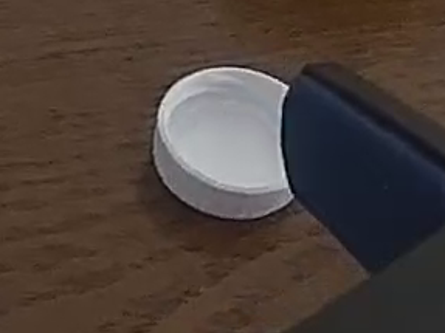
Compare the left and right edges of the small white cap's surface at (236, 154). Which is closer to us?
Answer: The left edge
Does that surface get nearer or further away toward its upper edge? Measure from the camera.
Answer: Further away
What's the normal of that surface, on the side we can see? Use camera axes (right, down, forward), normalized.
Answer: x=0.37, y=-0.62, z=-0.69
